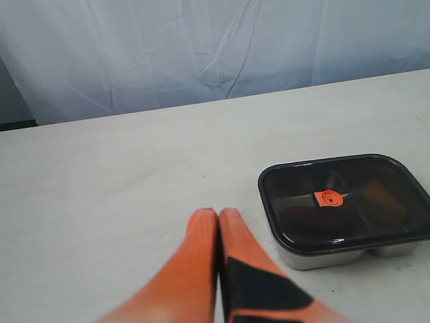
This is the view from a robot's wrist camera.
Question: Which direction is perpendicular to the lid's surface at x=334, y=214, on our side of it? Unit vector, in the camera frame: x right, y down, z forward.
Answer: (-0.01, -0.75, -0.66)

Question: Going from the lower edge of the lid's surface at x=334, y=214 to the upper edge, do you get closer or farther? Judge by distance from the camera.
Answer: Farther

